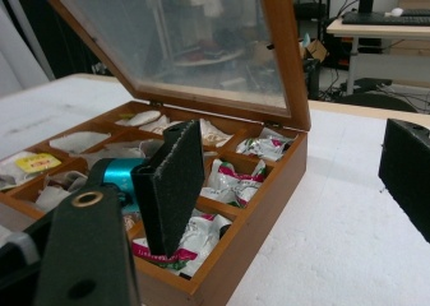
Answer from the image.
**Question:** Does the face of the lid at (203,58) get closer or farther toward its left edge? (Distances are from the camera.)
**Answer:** Farther.

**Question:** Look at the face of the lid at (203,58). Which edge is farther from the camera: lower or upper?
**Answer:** Lower.

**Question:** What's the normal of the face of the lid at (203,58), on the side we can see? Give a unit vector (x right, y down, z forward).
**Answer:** (-0.46, 0.80, -0.39)

